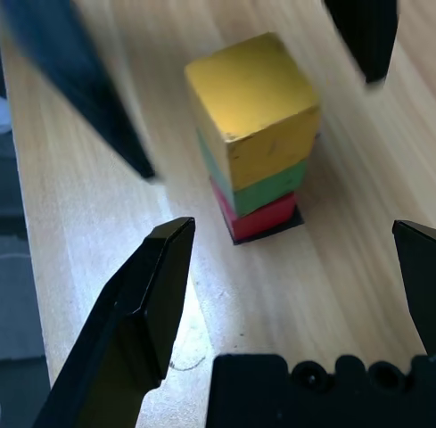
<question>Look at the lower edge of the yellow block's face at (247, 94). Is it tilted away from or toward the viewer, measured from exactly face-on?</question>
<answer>Toward the viewer</answer>
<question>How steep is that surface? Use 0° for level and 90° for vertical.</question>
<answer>3°</answer>
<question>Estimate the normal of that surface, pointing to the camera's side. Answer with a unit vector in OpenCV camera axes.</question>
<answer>x=-0.15, y=-0.40, z=-0.91</answer>
